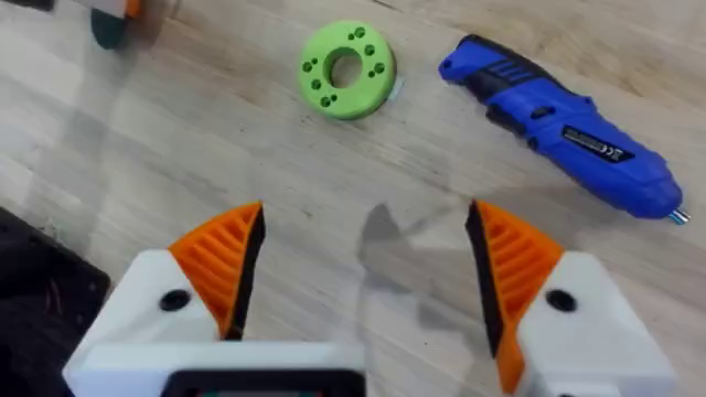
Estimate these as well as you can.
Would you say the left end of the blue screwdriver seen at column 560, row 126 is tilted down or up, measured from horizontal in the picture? Up.
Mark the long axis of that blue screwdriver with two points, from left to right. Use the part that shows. column 454, row 45 and column 686, row 221
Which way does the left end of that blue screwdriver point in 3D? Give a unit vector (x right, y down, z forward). (-0.70, -0.67, 0.24)
